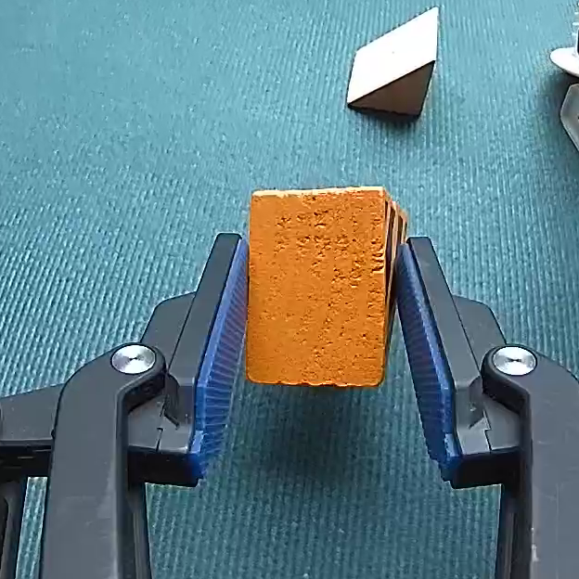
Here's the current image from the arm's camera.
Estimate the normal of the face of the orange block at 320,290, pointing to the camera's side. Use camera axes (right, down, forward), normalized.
[-0.24, 0.09, -0.97]
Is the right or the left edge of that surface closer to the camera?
the right edge
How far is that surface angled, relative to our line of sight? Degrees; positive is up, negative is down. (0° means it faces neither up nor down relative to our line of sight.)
-5
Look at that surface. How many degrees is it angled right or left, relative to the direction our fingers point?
left by 13°
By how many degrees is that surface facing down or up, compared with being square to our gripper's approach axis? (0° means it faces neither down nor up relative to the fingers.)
up by 29°
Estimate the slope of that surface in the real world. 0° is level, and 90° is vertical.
31°
